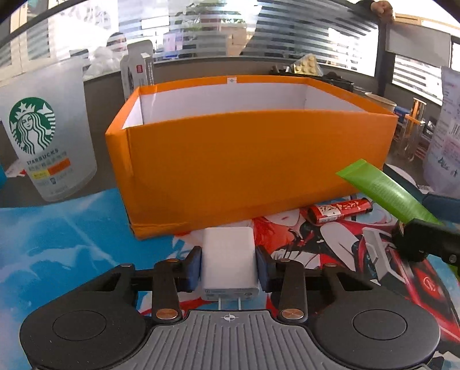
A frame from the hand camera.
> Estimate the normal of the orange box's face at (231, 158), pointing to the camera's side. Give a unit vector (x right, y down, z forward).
[0.25, 0.55, -0.80]
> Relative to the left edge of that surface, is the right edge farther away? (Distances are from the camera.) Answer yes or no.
yes
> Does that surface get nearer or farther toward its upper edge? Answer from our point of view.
nearer
